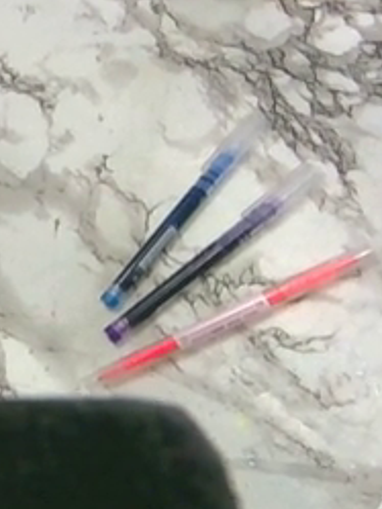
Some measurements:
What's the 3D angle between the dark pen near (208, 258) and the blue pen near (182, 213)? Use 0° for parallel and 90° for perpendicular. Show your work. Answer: Ends: right (315, 171); left (109, 338)
Axis, left to right (right, down, forward): (0.73, -0.67, 0.13)
Other ends: upper (262, 116); lower (106, 304)
Other axis, lower to upper: (0.58, -0.76, 0.29)
Result: 14 deg
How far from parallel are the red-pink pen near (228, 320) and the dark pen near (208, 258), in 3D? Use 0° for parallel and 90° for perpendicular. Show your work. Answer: Ends: right (371, 253); left (100, 380)
Axis, left to right (right, down, forward): (0.87, -0.50, 0.01)
Other ends: right (315, 171); left (109, 338)
Other axis, left to right: (0.73, -0.67, 0.13)
Result: 14 deg
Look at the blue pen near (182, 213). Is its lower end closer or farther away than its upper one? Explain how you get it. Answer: Ends: lower (106, 304); upper (262, 116)
Axis, upper to lower (right, down, forward): (-0.58, 0.76, -0.29)
Result: Closer
